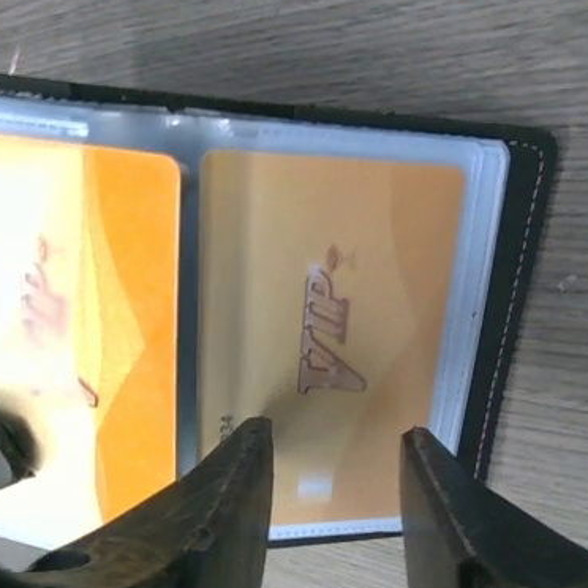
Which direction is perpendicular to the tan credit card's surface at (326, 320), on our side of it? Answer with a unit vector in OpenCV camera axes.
(0.29, 0.31, -0.90)
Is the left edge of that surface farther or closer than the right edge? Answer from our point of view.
Closer
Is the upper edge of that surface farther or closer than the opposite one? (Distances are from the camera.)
Closer
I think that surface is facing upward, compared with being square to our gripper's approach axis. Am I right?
Yes
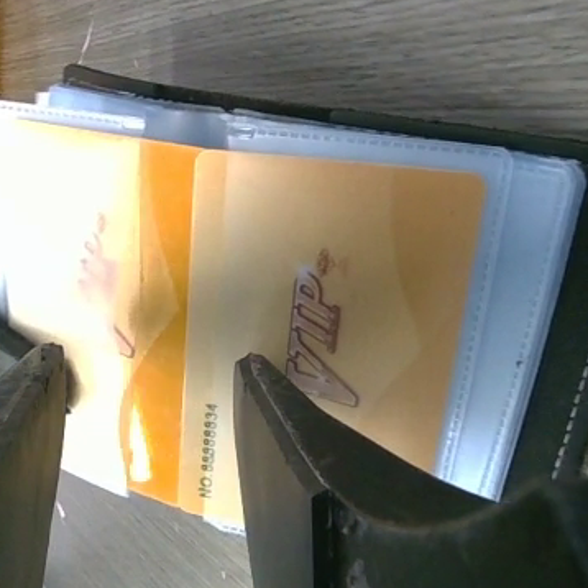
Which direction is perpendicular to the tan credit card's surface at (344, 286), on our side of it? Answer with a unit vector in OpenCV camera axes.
(-0.26, 0.31, -0.91)
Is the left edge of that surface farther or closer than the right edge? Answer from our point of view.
Farther
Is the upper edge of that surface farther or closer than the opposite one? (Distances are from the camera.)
Closer
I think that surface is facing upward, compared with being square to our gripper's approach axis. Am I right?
Yes
